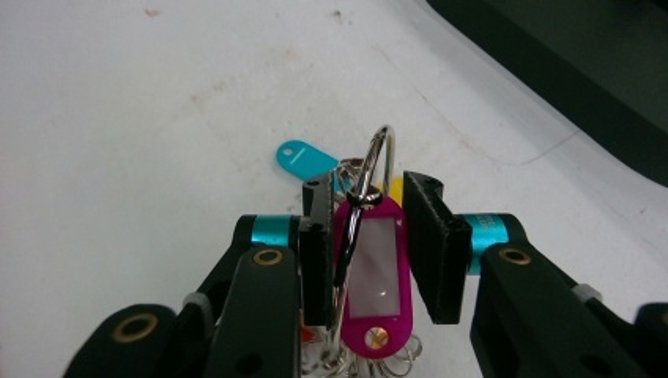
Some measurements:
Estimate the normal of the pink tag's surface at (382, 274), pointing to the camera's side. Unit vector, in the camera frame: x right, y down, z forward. (-0.03, -0.14, -0.99)
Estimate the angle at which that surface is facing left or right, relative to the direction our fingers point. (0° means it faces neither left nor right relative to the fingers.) left by 3 deg
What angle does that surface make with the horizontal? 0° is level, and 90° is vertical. 16 deg
